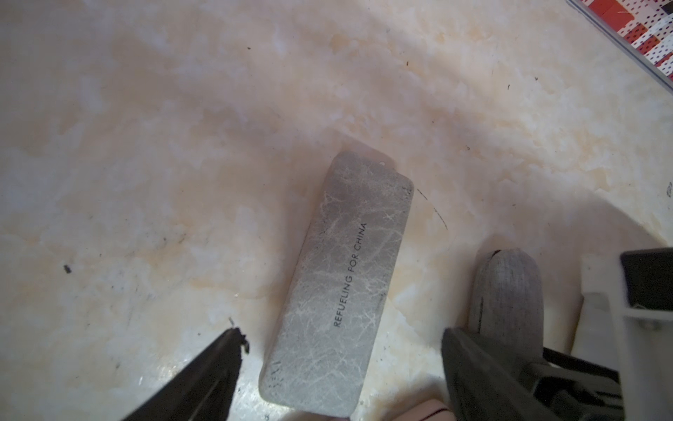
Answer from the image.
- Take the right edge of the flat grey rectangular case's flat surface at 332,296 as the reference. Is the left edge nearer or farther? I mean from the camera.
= Nearer
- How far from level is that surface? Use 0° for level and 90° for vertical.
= 0°
